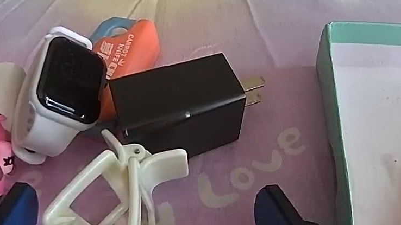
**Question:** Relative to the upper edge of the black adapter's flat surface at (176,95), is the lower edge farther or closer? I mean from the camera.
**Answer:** closer

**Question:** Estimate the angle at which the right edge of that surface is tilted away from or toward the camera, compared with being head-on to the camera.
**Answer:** 0 degrees

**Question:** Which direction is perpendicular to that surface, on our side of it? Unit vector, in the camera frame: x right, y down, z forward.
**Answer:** (0.06, -0.54, -0.84)

